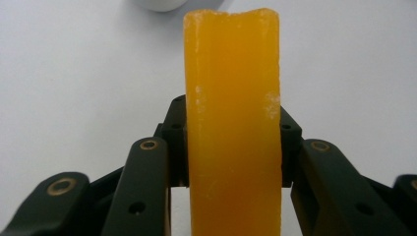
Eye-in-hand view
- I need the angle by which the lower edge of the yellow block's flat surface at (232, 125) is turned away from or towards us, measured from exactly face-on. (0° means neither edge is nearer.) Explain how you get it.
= Normal (right, down, forward): [0.04, 0.06, -1.00]
Result: away from us by 6 degrees
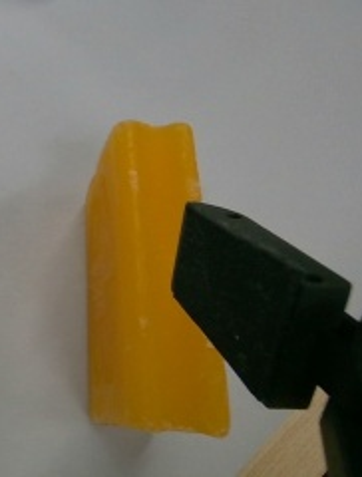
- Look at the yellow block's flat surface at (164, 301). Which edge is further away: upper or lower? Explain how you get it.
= Normal (right, down, forward): [0.32, -0.32, -0.89]
Result: the upper edge
